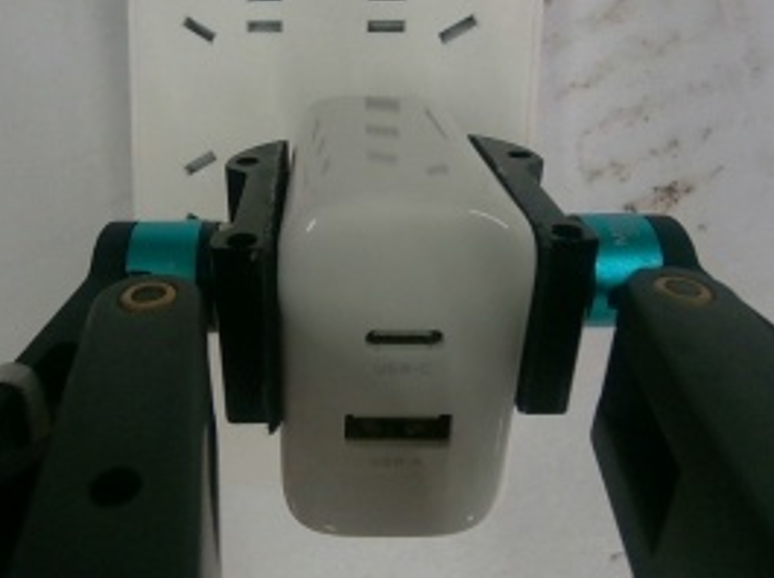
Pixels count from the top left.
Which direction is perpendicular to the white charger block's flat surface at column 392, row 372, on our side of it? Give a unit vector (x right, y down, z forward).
x=0.06, y=0.44, z=-0.90
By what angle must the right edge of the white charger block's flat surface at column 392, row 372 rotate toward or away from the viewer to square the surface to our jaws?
turn it away from the viewer by 2 degrees
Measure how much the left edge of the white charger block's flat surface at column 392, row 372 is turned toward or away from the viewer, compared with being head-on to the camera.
toward by 4 degrees
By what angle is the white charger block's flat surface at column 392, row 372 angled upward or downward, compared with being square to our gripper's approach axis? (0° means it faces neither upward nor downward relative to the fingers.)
down by 2 degrees
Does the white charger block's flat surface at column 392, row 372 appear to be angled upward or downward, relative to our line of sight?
down
